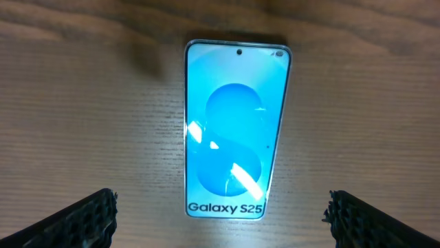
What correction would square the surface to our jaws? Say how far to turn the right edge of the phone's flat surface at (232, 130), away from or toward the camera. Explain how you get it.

Normal (right, down, forward): x=0.02, y=0.38, z=-0.92
Line between the fingertips: x=1.00, y=0.01, z=-0.01
Result: turn it 2° toward the camera

